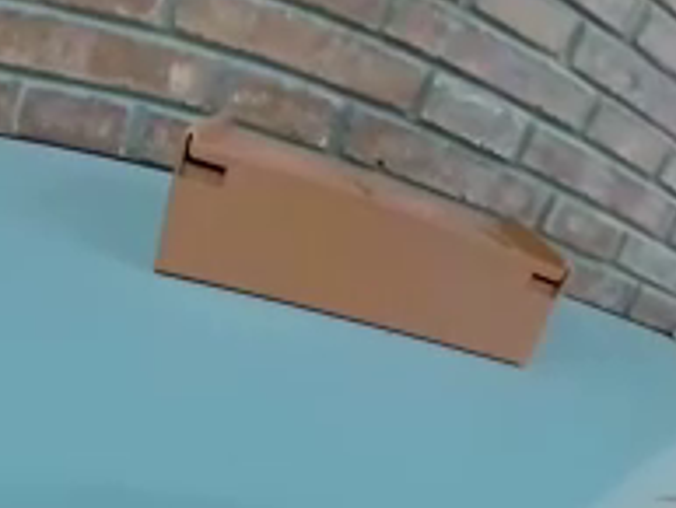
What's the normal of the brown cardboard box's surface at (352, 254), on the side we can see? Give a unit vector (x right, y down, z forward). (0.05, 0.29, -0.96)
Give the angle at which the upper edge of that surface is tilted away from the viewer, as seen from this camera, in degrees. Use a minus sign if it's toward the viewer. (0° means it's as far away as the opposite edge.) -17
